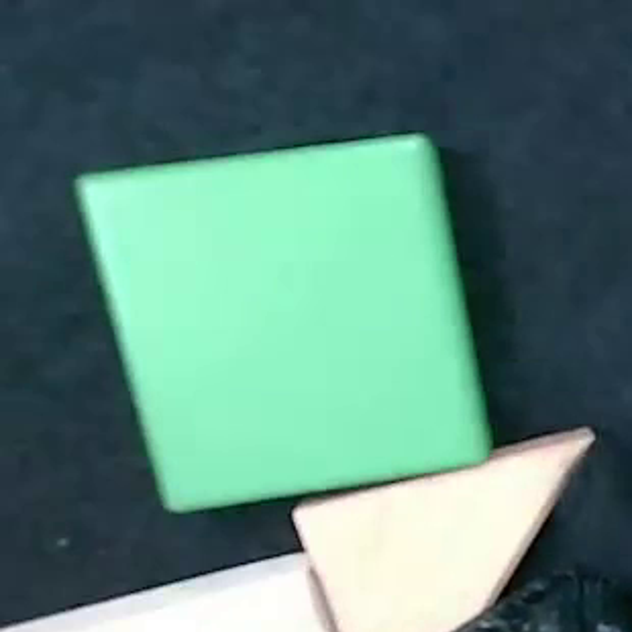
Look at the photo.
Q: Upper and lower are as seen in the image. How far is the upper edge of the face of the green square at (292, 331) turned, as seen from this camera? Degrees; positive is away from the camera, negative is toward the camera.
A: -7
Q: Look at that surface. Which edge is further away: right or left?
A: the left edge
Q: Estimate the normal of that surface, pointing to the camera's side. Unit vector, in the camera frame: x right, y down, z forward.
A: (-0.19, 0.10, -0.98)
